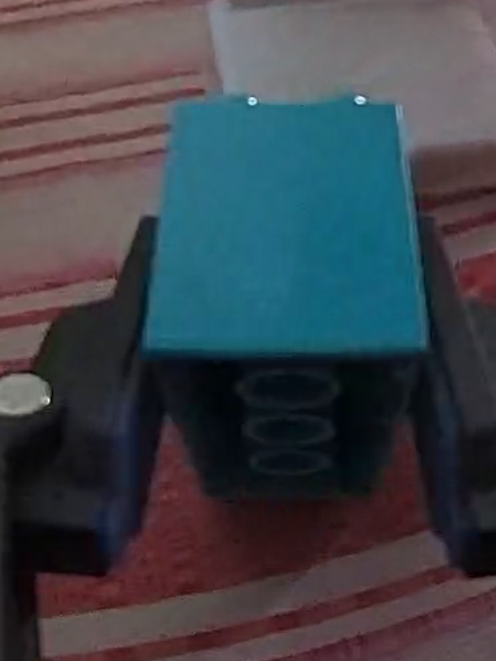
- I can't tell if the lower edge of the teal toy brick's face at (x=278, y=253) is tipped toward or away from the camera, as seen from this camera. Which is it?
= Toward
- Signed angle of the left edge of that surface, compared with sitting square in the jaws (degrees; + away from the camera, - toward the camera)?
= 0
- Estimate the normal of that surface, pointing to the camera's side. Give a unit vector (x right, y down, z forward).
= [-0.02, -0.48, -0.87]
